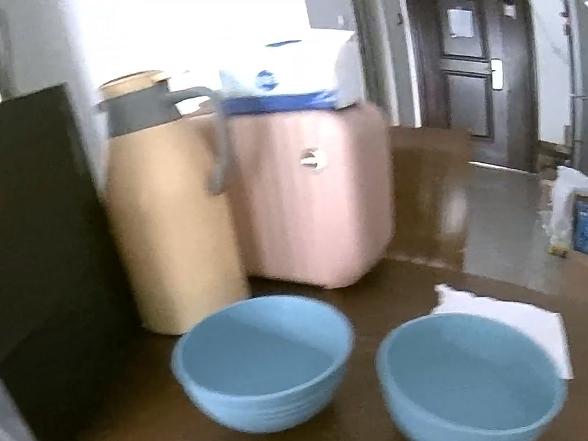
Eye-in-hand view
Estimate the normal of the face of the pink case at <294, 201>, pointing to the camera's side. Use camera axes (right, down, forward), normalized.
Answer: x=-0.44, y=0.34, z=-0.83
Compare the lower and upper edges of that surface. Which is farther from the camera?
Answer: lower
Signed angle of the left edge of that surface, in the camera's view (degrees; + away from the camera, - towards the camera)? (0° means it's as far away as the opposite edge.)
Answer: 28
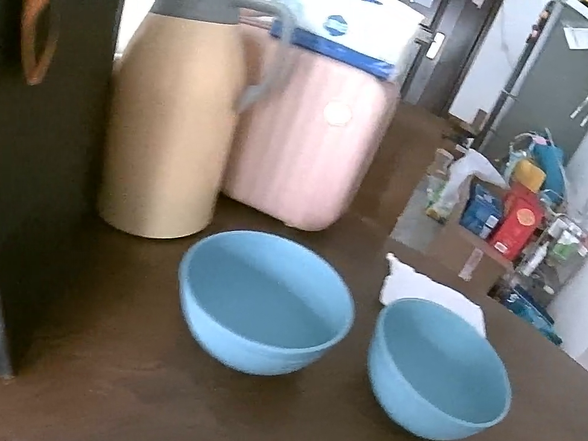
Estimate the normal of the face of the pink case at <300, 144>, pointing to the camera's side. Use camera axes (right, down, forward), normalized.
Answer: x=-0.32, y=0.38, z=-0.87
